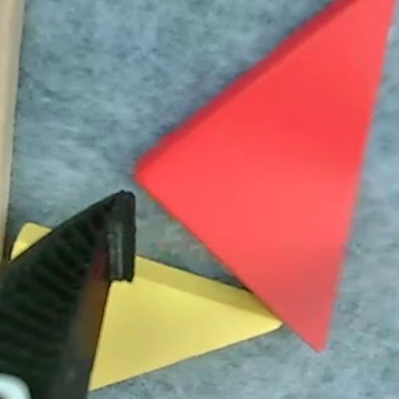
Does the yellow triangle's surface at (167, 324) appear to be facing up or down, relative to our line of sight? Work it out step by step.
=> Normal (right, down, forward): [0.02, 0.48, -0.88]
Result: Down
